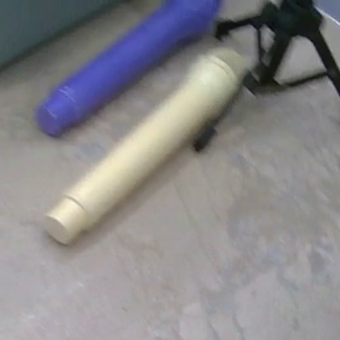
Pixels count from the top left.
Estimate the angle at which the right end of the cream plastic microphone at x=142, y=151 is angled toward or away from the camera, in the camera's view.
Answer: Away from the camera by 38°.
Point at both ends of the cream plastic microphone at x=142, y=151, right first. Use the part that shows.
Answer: x=243, y=57 and x=52, y=236
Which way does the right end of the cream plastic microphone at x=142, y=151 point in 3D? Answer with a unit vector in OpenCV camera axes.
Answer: [0.57, -0.56, 0.60]
